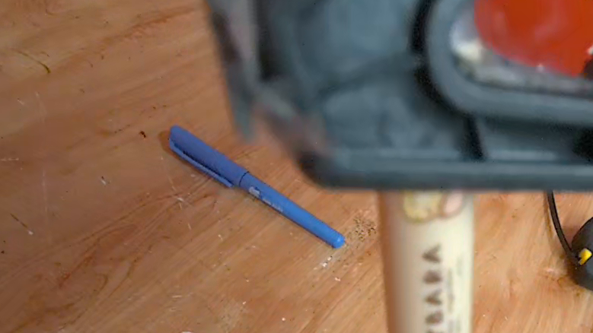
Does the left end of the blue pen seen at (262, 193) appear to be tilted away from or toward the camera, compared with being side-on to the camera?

away from the camera

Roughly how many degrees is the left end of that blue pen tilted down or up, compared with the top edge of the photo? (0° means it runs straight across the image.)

32° up

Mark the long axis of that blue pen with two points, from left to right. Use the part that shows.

(167, 134) and (344, 243)

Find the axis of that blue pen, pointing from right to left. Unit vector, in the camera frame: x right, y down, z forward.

[-0.83, -0.49, 0.29]

